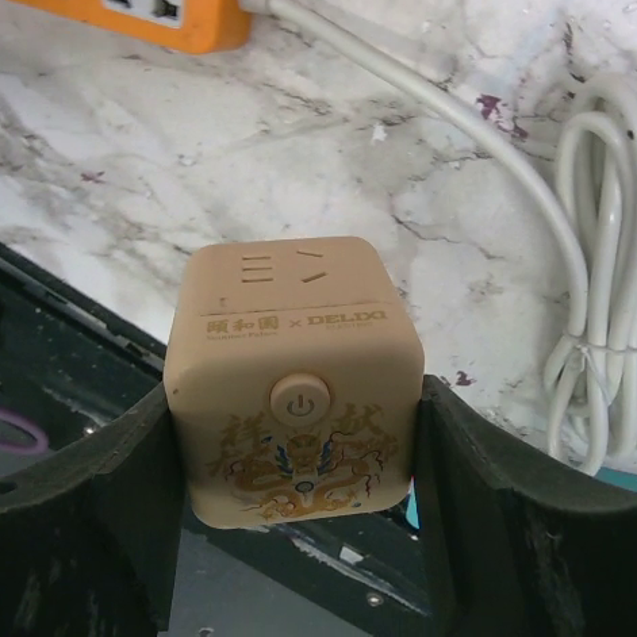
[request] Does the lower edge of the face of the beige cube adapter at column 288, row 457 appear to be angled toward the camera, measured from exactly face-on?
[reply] no
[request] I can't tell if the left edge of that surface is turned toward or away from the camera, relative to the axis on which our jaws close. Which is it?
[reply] toward
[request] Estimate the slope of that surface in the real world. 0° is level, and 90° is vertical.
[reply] 23°
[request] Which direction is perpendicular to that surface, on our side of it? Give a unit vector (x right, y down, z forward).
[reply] (0.12, 0.46, -0.88)
